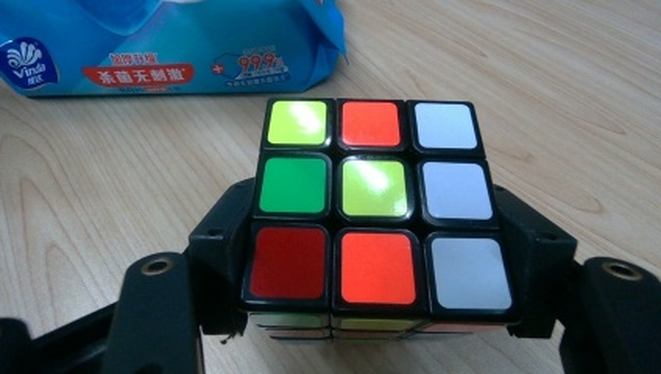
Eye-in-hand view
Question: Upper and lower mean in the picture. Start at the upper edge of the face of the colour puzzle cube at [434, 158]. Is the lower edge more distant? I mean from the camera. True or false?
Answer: false

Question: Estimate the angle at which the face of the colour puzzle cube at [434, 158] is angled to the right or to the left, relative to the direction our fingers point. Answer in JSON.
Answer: {"direction": "left", "degrees": 2}

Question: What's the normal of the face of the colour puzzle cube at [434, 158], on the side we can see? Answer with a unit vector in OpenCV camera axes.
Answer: [-0.02, -0.43, -0.90]

